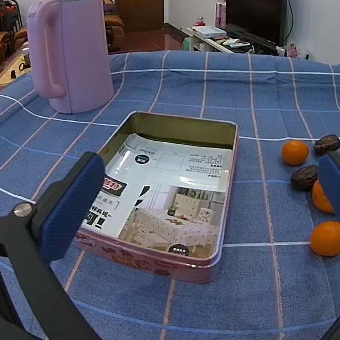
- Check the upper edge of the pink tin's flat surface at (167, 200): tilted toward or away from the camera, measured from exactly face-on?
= Away.
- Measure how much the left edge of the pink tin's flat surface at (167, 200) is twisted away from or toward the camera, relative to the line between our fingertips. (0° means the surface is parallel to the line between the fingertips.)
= Toward by 1°.
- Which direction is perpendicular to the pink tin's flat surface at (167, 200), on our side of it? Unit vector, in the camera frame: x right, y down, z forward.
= [-0.05, -0.73, -0.68]
